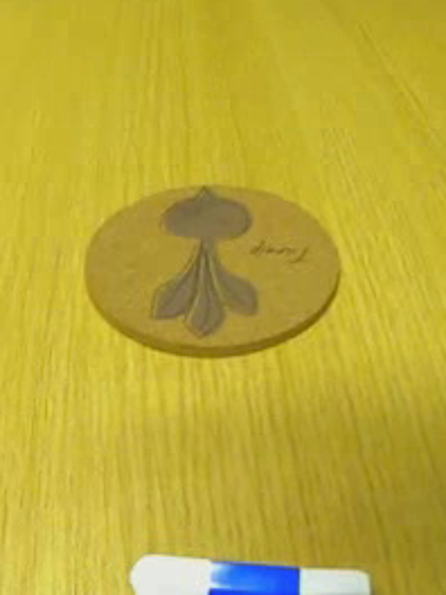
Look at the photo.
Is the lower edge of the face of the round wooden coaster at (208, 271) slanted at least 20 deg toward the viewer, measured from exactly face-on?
Yes
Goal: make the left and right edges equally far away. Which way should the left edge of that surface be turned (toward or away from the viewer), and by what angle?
Turn it toward the viewer by 2 deg
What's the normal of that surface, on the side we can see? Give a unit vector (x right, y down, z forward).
(-0.01, -0.67, -0.74)
